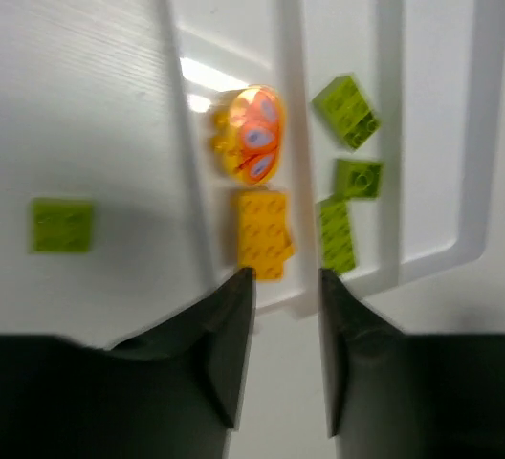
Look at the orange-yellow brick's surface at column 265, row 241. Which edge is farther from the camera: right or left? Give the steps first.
Normal (right, down, forward): x=0.24, y=0.29, z=-0.93
Result: The right edge.
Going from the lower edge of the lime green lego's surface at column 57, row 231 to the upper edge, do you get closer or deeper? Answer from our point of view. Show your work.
Normal (right, down, forward): x=0.34, y=0.26, z=-0.90
Result: Closer.
